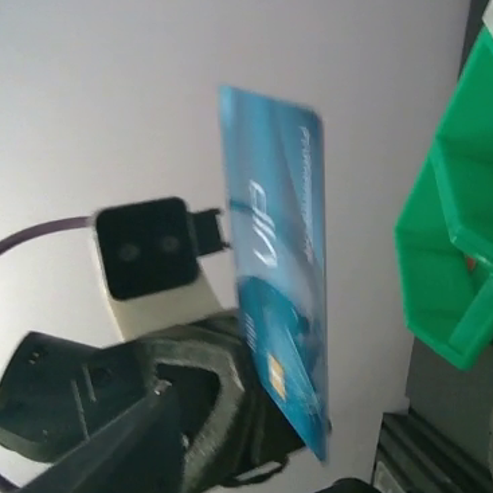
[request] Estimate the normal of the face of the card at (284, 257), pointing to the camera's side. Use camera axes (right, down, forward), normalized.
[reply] [-0.91, 0.21, -0.35]
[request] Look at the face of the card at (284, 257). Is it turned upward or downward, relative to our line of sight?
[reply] downward
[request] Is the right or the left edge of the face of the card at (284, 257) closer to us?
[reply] the right edge
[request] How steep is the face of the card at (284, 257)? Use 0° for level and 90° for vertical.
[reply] 31 degrees
